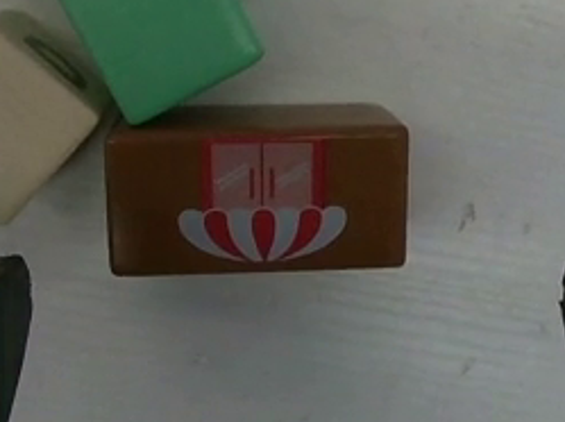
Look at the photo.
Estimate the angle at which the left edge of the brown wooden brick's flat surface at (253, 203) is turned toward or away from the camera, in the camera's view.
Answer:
toward by 2°
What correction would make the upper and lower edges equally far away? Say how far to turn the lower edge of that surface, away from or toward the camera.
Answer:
turn it toward the camera by 16°
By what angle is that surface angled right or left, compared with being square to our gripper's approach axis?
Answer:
right by 7°
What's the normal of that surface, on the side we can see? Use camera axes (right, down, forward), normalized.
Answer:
(0.07, 0.28, -0.96)
